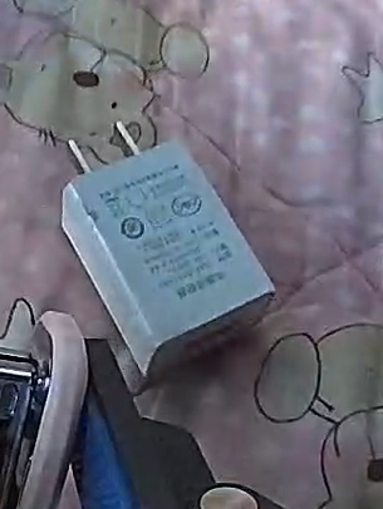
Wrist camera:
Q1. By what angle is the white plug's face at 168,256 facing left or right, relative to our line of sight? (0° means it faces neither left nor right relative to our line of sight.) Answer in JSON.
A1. {"direction": "right", "degrees": 12}

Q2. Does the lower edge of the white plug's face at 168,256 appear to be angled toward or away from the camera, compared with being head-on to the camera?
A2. Toward.

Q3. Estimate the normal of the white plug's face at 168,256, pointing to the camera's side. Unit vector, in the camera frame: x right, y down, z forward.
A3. (0.20, -0.46, -0.86)

